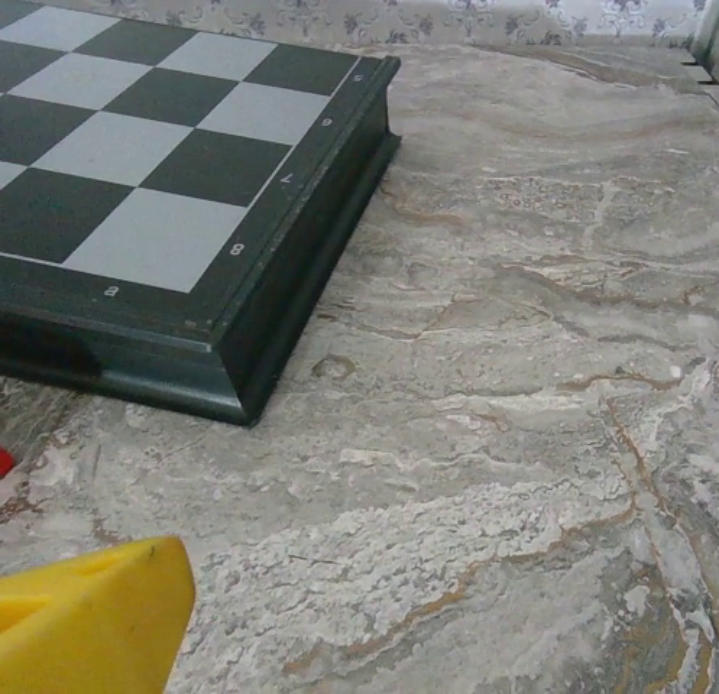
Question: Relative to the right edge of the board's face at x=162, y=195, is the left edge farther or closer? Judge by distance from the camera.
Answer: Farther

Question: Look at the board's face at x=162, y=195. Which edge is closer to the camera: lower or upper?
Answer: Lower

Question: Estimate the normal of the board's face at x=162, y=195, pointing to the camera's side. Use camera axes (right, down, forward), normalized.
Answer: [-0.07, -0.63, -0.77]

